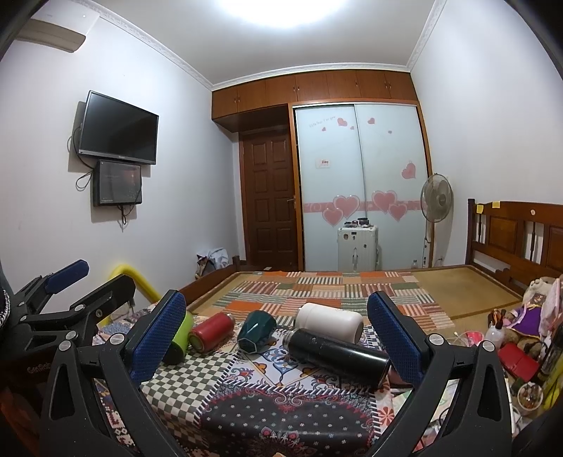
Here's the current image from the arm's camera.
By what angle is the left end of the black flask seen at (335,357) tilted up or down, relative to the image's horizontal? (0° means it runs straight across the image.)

Up by 20 degrees.

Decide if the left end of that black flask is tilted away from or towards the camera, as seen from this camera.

Away.

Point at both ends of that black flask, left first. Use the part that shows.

(283,336) and (387,373)

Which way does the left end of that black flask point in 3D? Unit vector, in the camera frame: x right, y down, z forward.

[-0.75, -0.05, 0.66]

